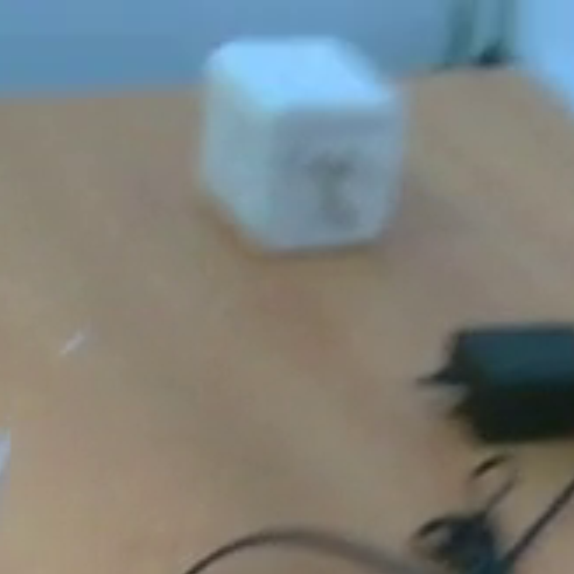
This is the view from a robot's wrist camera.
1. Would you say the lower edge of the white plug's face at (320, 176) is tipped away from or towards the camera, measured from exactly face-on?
Away.
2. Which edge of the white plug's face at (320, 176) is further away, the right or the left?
Right.
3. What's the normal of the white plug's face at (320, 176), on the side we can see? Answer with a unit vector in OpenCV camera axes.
(0.36, 0.47, -0.81)
